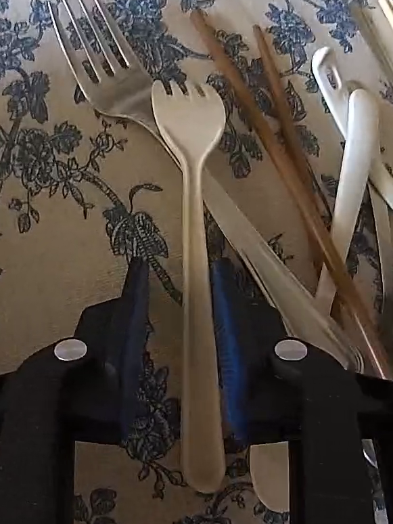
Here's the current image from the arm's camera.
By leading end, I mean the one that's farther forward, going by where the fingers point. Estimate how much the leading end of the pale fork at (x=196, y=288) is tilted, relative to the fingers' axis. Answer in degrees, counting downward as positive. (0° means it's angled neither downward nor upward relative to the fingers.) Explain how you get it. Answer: Ends: upper (x=188, y=81); lower (x=202, y=493)
Axis, lower to upper (right, down, forward): x=-0.04, y=-0.99, z=0.16
Fingers: x=-0.04, y=-0.47, z=0.88
Result: -52
